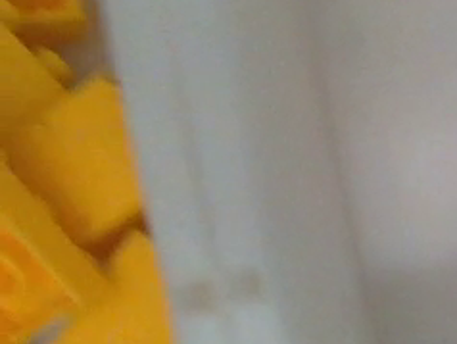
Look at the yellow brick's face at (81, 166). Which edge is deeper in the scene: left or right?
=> The left edge.
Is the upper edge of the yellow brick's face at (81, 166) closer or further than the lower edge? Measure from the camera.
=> Further.
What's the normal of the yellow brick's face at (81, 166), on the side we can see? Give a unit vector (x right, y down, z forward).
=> (-0.31, -0.13, -0.94)
